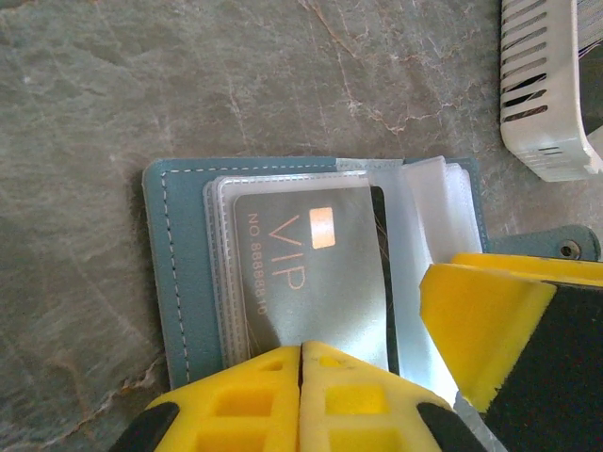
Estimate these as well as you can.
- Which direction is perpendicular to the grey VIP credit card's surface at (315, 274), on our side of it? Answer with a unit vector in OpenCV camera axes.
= x=0.63, y=-0.06, z=-0.77
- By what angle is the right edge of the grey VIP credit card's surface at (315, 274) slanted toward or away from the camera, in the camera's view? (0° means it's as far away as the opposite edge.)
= away by 41°
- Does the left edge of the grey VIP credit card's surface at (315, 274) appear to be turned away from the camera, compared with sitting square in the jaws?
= no
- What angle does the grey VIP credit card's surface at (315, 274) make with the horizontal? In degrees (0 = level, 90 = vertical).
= 2°
